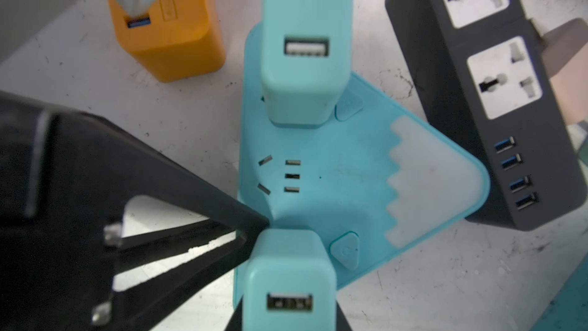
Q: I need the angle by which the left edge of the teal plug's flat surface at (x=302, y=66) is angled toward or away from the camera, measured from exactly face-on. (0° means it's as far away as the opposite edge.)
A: toward the camera by 4°
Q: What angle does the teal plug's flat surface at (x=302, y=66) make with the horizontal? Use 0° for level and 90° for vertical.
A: 5°
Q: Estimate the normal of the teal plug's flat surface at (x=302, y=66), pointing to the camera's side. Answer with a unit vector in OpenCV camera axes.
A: (0.03, 0.00, -1.00)
